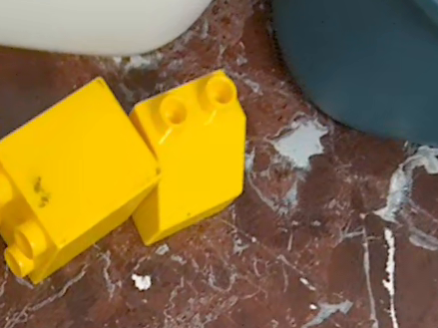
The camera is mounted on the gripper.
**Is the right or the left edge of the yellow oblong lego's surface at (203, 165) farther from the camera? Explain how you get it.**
Normal (right, down, forward): x=0.64, y=0.27, z=-0.72
Result: right

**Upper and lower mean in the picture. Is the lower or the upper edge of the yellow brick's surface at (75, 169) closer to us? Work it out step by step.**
Normal (right, down, forward): x=0.45, y=-0.40, z=-0.80
Result: lower

